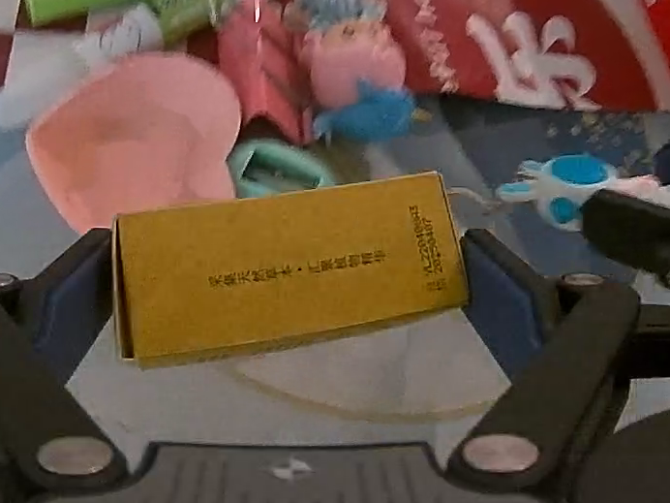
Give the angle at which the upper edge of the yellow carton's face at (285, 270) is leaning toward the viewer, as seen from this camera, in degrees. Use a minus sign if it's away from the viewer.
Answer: -14
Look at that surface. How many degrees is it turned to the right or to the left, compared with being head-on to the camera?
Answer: 6 deg right
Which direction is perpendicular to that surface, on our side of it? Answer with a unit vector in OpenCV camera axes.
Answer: [0.17, -0.26, -0.95]
